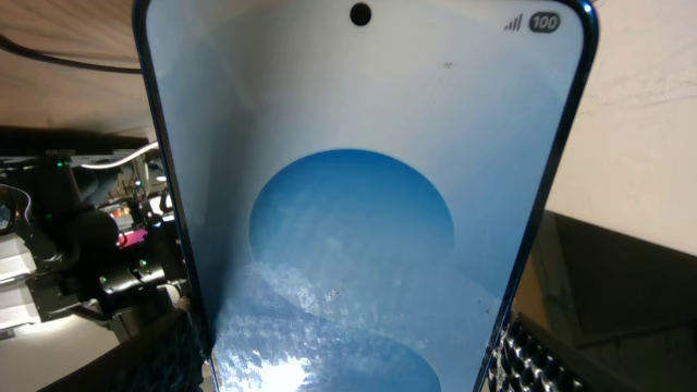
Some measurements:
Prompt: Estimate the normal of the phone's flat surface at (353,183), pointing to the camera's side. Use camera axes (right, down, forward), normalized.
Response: (-0.10, 0.45, -0.89)

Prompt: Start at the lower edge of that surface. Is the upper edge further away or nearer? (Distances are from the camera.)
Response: Nearer

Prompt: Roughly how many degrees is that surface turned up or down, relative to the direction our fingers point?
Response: Down by 1°

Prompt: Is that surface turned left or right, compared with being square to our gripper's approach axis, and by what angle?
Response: Left by 5°

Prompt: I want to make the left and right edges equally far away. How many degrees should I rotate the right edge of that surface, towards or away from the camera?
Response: Turn it away from the camera by 5°

